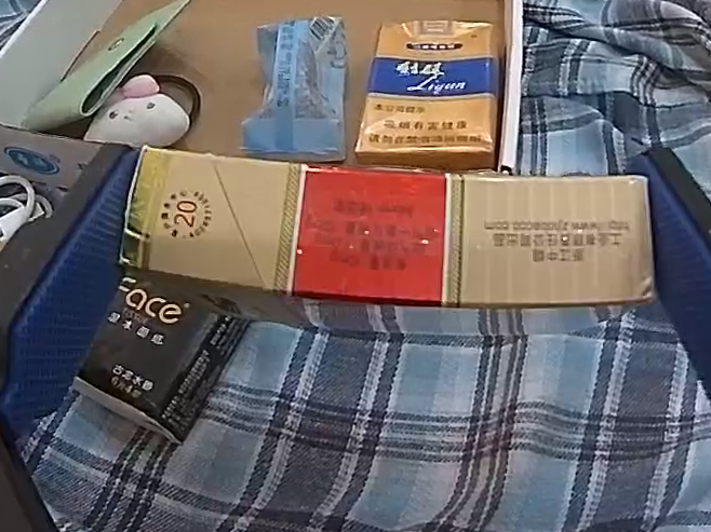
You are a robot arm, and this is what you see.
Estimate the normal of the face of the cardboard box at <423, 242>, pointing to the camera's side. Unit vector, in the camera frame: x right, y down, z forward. (-0.05, -0.26, -0.96)
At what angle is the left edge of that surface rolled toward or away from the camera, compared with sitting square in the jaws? 1 degree away from the camera
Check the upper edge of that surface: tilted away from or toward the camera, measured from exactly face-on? away from the camera
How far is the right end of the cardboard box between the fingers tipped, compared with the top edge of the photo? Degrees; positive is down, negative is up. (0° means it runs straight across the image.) 3
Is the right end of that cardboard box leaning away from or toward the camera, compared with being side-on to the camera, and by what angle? 3 degrees toward the camera
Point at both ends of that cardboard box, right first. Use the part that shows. <655, 241> and <126, 213>
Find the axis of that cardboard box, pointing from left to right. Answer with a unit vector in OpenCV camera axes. (0.99, 0.07, -0.10)
